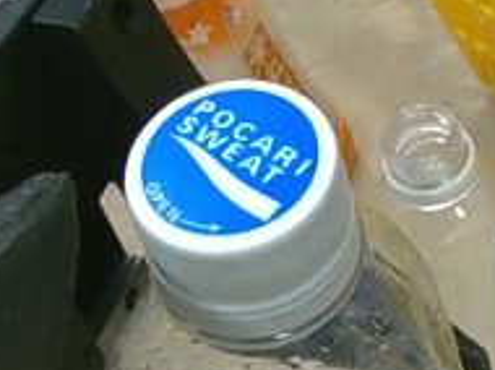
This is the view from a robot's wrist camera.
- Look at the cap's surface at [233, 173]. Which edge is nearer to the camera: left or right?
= Right.
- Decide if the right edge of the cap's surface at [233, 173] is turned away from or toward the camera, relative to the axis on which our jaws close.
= Toward.
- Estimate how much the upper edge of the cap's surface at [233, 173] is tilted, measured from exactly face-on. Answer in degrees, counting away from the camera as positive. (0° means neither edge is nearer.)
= 34
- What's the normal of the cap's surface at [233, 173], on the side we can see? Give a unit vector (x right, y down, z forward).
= x=-0.18, y=-0.54, z=-0.82
